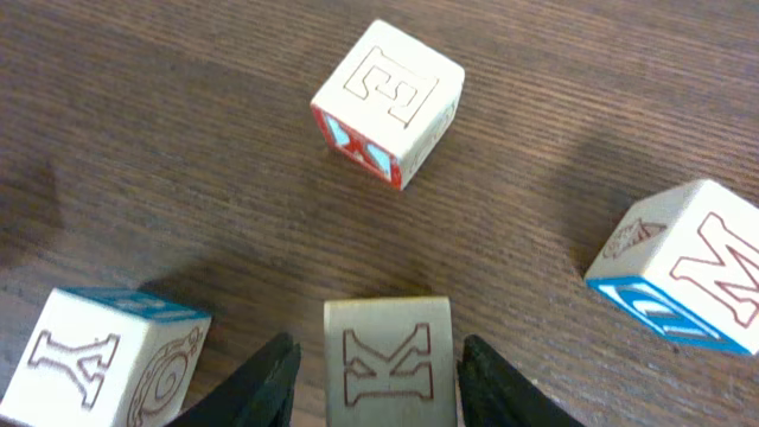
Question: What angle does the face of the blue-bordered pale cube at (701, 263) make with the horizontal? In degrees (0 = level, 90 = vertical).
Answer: 3 deg

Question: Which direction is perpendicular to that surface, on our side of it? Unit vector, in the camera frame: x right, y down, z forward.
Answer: x=-0.07, y=-0.19, z=-0.98

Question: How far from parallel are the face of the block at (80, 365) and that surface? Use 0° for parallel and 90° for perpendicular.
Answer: 3 deg

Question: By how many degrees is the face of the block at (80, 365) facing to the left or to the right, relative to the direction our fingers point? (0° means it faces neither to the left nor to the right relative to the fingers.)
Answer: to the left by 2 deg

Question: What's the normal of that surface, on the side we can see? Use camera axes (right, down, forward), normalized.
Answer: x=-0.03, y=-0.19, z=-0.98

